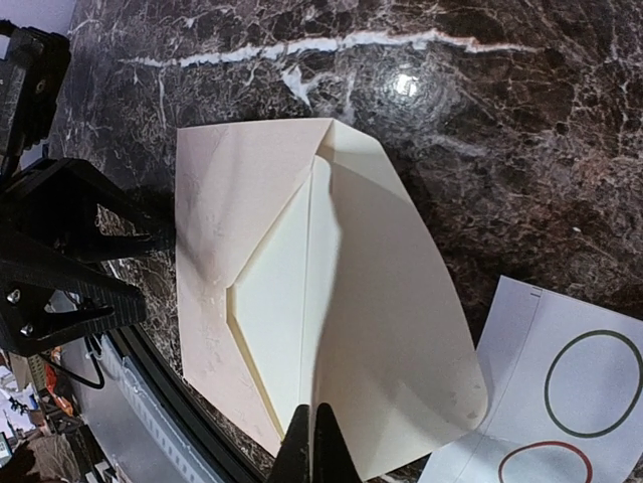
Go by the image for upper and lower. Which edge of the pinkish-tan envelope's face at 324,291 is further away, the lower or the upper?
the lower edge
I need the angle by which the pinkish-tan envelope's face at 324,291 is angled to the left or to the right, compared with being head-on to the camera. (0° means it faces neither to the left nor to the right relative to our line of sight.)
to the left by 36 degrees
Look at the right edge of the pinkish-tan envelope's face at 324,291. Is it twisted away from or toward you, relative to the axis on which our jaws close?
toward me
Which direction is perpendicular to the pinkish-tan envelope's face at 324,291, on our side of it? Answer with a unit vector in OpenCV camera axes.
x=-0.58, y=0.12, z=-0.80
